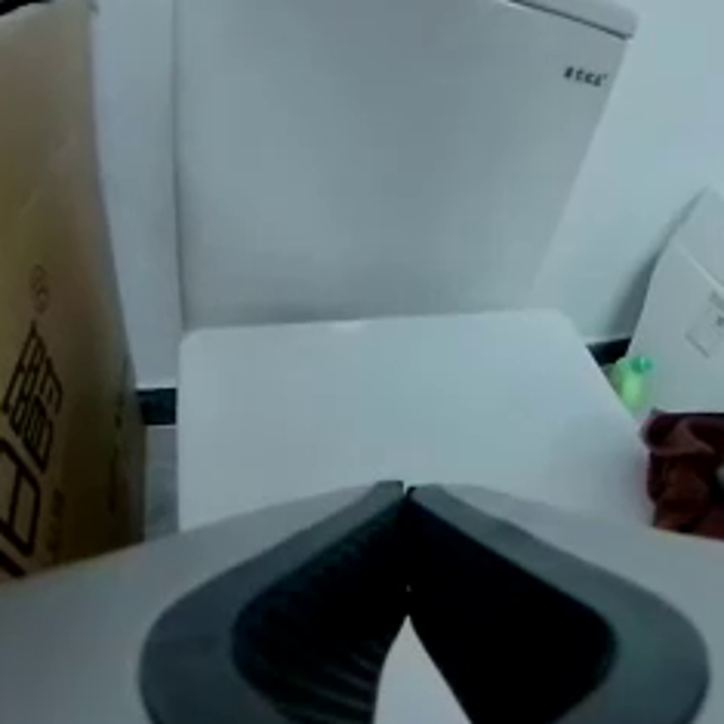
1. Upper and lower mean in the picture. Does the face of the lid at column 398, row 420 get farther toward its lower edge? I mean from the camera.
No
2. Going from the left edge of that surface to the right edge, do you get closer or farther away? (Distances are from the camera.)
Farther away
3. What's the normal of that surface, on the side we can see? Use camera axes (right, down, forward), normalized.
[0.19, -0.58, -0.79]
